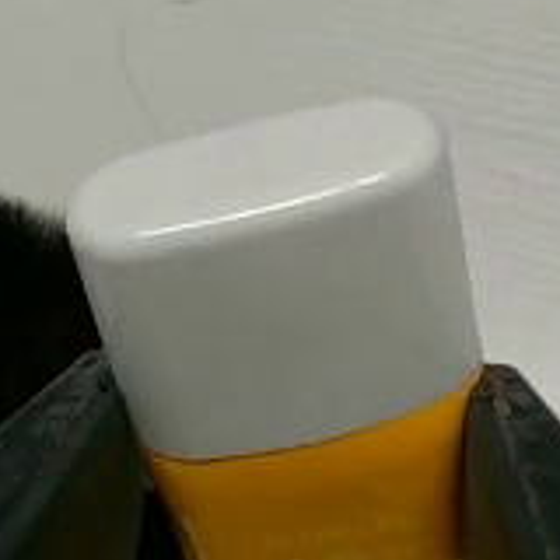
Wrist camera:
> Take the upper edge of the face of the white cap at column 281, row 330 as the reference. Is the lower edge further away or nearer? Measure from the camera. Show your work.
Normal (right, down, forward): x=0.05, y=0.47, z=-0.88
Result: Further away
